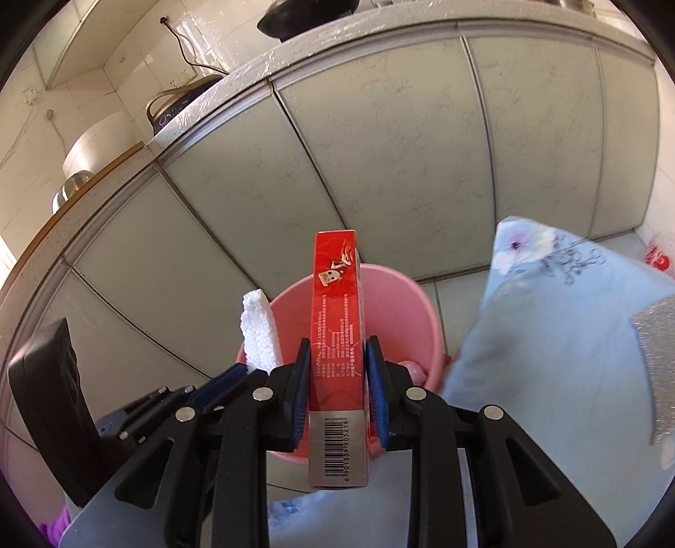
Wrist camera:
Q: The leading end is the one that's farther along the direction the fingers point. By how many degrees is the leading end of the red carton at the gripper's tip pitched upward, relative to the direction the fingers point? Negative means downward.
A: 39
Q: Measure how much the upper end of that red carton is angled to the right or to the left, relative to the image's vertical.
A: Left by 1 degree
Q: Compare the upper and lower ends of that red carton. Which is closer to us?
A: Lower
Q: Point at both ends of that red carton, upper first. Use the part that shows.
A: (335,230) and (338,487)
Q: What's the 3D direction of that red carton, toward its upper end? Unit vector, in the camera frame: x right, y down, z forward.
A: x=-0.01, y=-0.80, z=0.60
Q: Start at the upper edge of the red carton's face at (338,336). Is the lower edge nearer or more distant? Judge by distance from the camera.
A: Nearer
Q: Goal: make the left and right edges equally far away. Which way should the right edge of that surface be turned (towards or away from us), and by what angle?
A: Turn it away from us by 3 degrees
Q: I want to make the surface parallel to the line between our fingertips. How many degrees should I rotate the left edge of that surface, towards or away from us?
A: Turn it towards us by 3 degrees
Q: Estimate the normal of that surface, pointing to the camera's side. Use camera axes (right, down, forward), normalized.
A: x=-0.05, y=-0.59, z=-0.81
